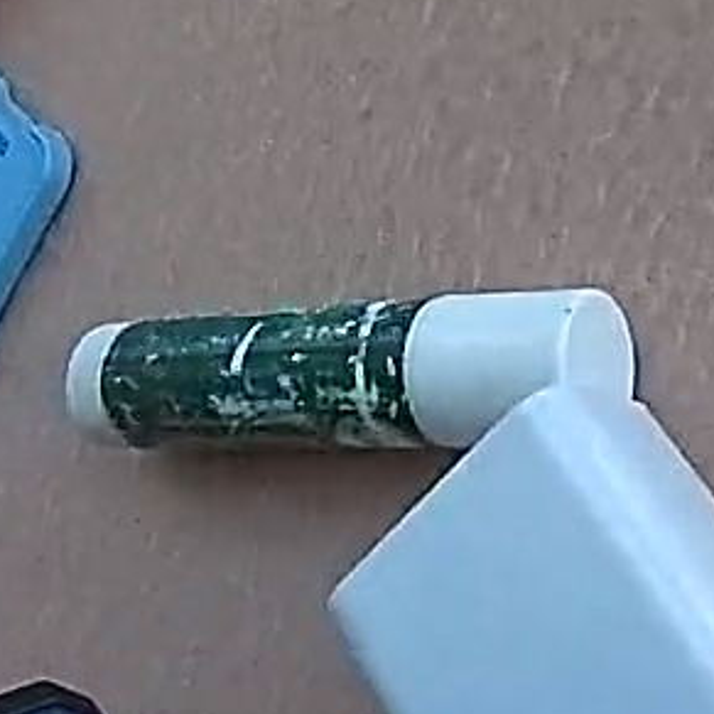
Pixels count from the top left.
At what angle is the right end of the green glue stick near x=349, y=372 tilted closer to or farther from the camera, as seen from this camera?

Closer by 39 deg

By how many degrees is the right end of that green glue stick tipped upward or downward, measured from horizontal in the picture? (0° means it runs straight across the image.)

Up by 5 deg

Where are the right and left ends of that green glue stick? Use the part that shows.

x=633, y=347 and x=67, y=398

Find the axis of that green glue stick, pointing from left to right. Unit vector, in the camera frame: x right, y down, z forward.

(0.80, -0.07, -0.60)

